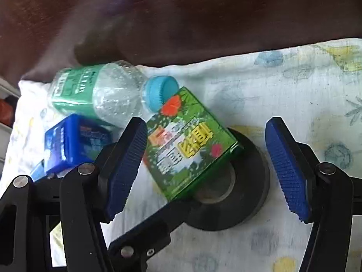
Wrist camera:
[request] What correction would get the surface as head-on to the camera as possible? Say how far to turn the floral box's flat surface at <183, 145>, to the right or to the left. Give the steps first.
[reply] Normal (right, down, forward): (-0.50, -0.24, -0.83)
Result: Turn it 30 degrees to the right.
